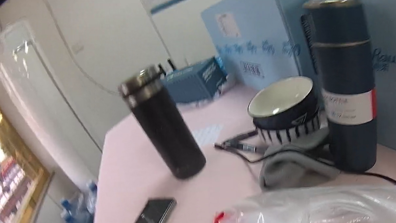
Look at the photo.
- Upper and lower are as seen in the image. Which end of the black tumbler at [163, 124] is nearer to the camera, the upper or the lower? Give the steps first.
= Ends: lower [193, 176]; upper [135, 73]
Axis, upper to lower (right, down, forward): (0.42, 0.86, 0.30)
Result: Upper
